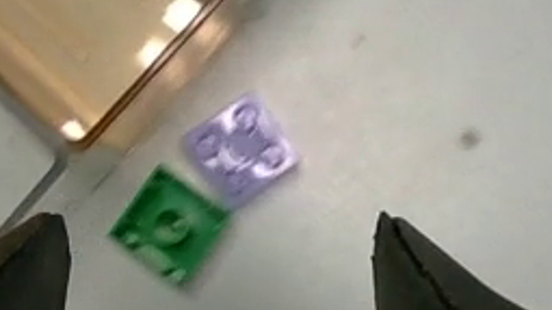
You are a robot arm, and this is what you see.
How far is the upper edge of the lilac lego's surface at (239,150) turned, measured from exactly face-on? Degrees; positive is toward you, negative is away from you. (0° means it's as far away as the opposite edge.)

-4

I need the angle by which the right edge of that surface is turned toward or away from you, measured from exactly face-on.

toward by 5°

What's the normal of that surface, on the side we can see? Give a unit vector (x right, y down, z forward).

(-0.04, -0.07, -1.00)

